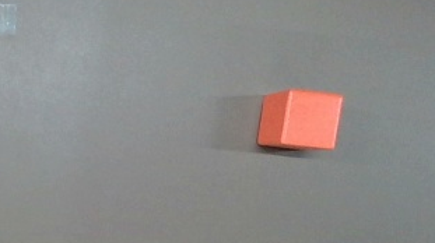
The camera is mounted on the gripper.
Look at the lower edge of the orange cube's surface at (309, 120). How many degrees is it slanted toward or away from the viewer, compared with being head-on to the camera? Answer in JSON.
{"direction": "toward", "degrees": 2}
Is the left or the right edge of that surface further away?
Right
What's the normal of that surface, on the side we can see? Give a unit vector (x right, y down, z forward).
[0.37, -0.05, -0.93]
